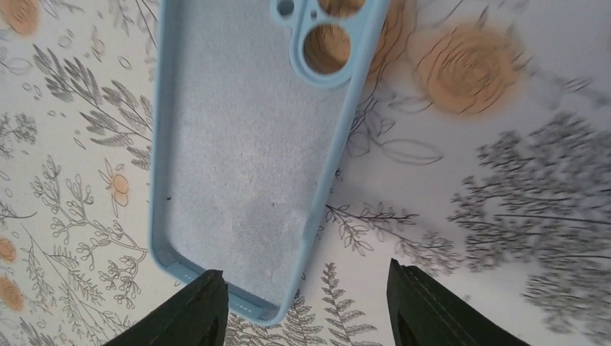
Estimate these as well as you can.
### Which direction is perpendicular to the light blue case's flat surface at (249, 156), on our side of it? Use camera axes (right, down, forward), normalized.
x=-0.34, y=0.22, z=-0.91

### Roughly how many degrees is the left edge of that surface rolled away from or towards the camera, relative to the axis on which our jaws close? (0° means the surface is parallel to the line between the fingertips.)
Away by 18°

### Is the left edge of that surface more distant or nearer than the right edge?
More distant

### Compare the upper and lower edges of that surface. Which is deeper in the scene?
Lower

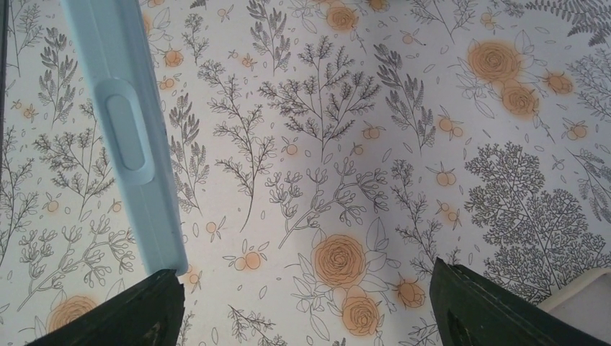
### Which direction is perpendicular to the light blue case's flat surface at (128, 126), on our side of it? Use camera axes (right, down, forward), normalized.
x=0.32, y=0.37, z=-0.87

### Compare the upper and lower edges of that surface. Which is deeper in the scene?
Lower

